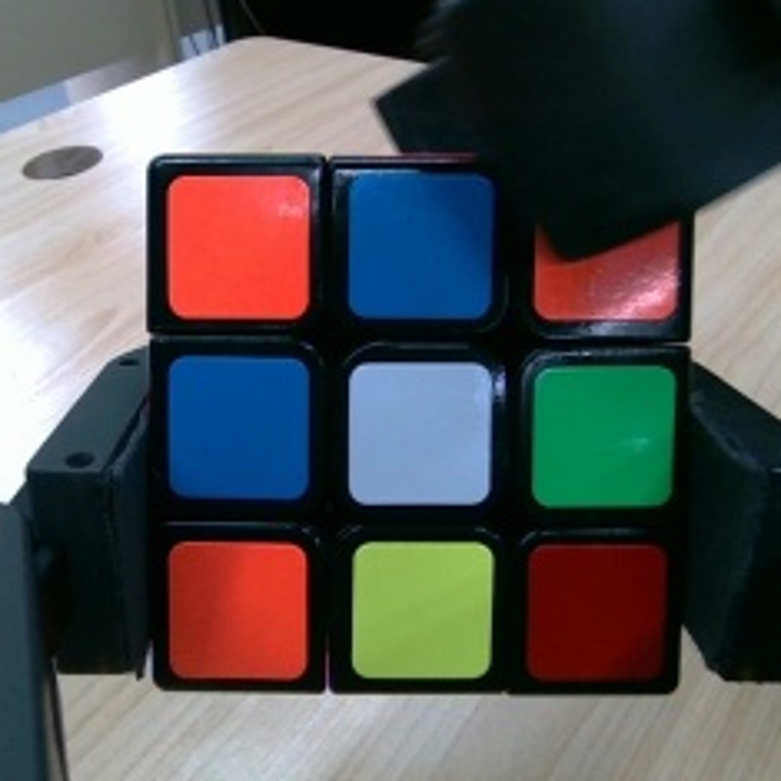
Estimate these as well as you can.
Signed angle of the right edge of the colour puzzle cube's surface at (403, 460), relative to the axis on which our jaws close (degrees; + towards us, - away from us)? 4
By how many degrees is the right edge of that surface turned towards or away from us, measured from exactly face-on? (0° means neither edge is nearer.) 3° away.
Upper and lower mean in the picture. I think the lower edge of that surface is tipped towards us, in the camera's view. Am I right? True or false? False.
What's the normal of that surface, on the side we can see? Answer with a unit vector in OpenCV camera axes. [0.03, 0.07, -1.00]
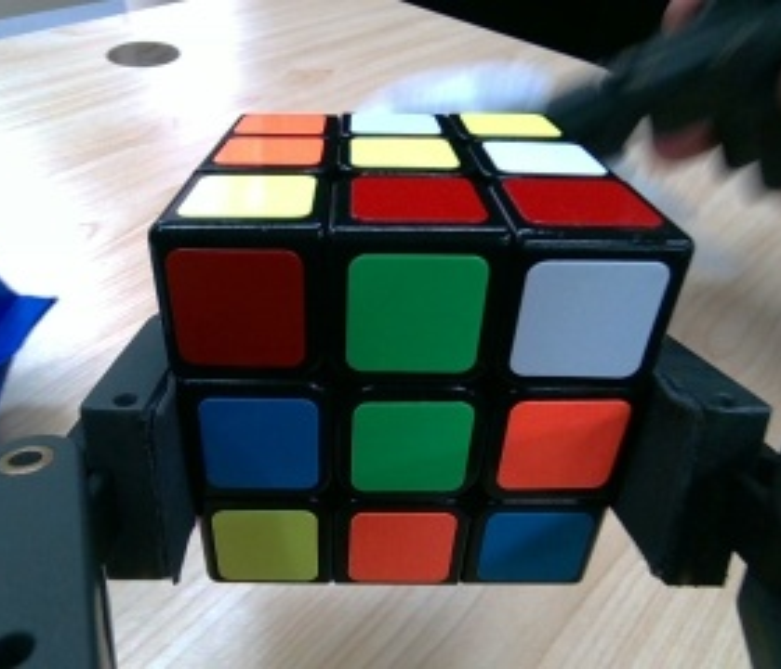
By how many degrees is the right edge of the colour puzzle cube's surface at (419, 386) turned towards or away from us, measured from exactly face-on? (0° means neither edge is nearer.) 6° away.
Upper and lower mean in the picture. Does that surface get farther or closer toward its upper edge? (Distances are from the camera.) Closer.
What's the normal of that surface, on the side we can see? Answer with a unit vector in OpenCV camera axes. [0.05, 0.44, -0.90]
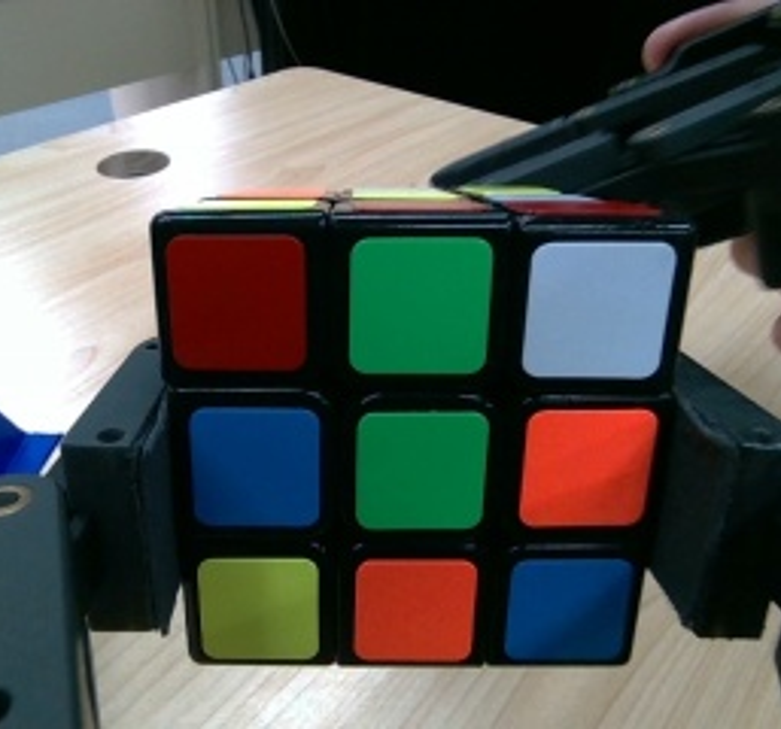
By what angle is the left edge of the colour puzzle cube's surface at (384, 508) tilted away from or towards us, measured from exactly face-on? 1° towards.
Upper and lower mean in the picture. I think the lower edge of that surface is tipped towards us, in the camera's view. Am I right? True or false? False.
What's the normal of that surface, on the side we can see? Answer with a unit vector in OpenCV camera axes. [0.03, 0.25, -0.97]
